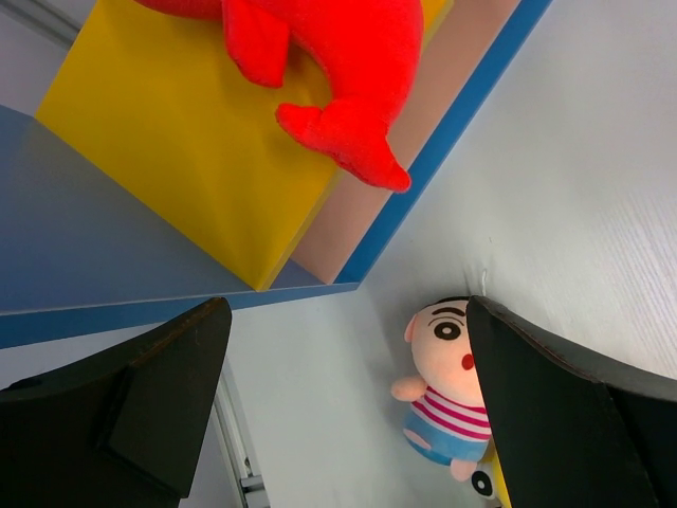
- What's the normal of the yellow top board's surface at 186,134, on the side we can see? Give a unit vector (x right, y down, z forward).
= [-0.27, -0.03, -0.96]
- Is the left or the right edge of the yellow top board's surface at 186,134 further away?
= left
